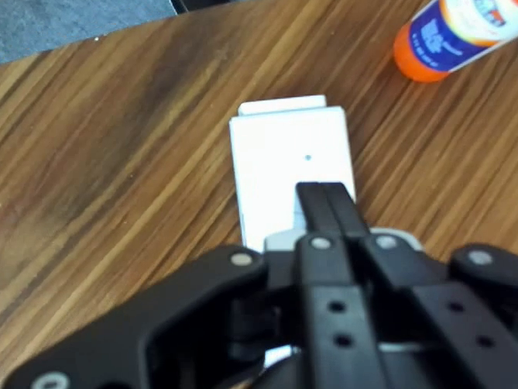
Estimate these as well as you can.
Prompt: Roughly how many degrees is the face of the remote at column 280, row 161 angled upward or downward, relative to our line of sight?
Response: Up by 6 degrees.

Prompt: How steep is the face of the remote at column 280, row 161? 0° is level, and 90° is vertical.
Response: 0 degrees.

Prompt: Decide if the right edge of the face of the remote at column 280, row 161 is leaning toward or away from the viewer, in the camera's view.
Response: Away.

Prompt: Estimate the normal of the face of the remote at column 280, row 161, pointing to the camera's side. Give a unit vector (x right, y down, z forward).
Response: [0.12, -0.05, -0.99]

